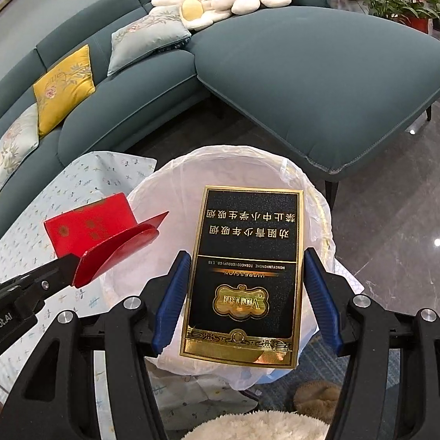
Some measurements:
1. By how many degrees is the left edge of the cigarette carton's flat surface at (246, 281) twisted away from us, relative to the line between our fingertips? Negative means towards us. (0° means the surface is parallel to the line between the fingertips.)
5
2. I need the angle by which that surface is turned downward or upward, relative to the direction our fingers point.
42 degrees up
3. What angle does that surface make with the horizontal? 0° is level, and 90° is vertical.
12 degrees
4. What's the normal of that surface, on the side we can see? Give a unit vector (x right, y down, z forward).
x=-0.19, y=-0.37, z=-0.91
